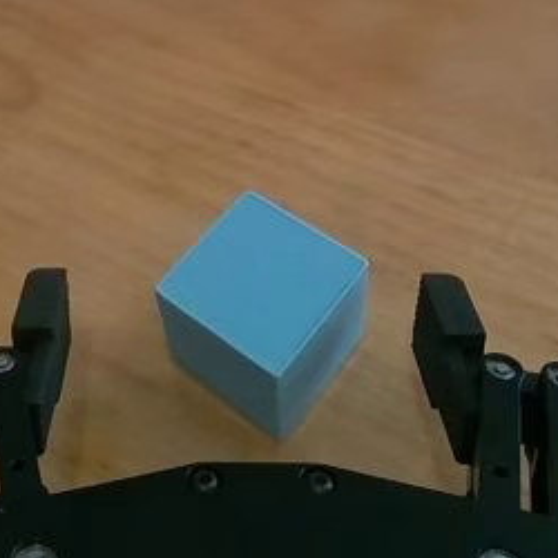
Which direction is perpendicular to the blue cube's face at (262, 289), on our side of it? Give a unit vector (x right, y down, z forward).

[-0.01, -0.50, -0.86]

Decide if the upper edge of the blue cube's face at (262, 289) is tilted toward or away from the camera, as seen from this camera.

Away

